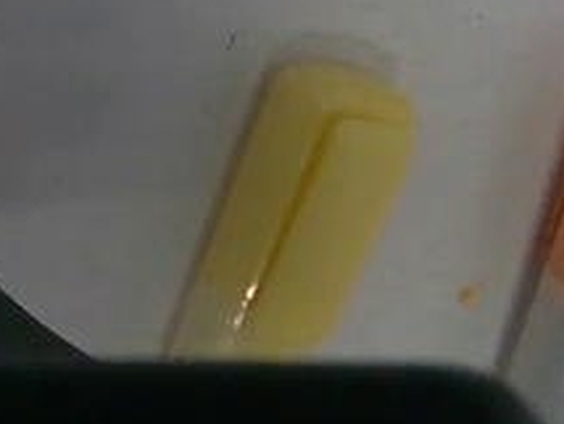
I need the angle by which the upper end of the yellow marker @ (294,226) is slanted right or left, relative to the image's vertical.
right by 25 degrees
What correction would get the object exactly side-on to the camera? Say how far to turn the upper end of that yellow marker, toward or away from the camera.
turn it away from the camera by 19 degrees
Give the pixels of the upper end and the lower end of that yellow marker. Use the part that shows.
(365,71) and (222,380)
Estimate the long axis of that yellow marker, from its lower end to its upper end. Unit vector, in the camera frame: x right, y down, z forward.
(0.39, -0.86, -0.32)
